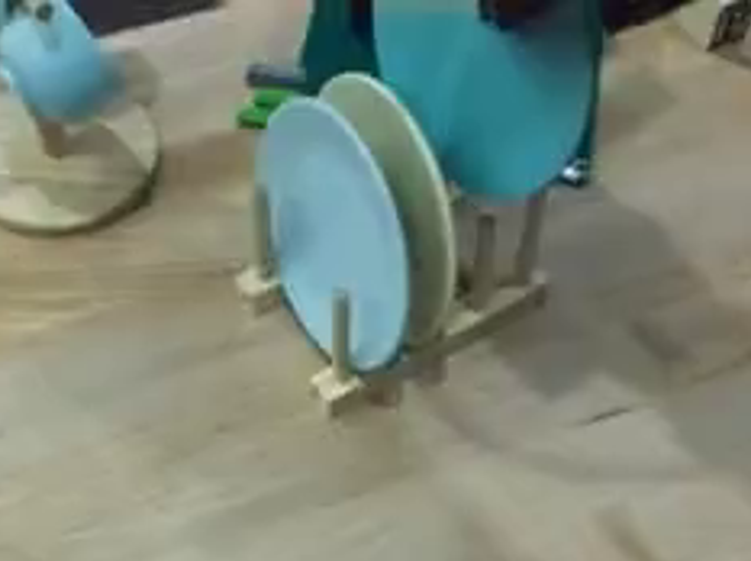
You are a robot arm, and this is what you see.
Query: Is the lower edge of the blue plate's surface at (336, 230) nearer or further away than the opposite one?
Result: further away
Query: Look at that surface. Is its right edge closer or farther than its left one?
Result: closer
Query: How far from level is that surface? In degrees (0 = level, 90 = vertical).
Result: 78°
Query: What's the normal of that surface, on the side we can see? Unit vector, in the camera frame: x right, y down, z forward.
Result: x=-0.82, y=0.25, z=-0.52
